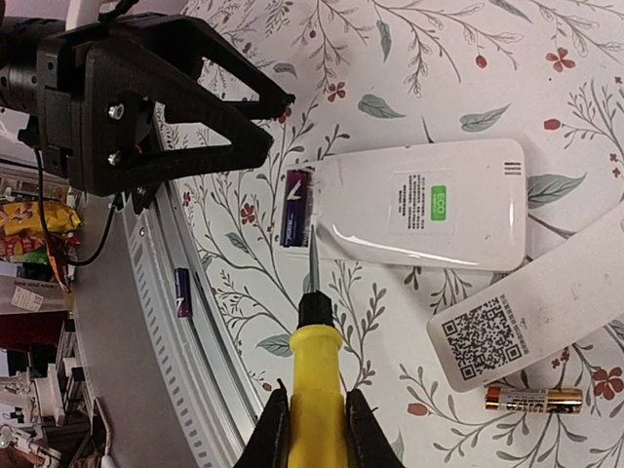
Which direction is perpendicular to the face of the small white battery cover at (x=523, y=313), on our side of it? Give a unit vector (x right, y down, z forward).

(-0.62, -0.10, -0.78)

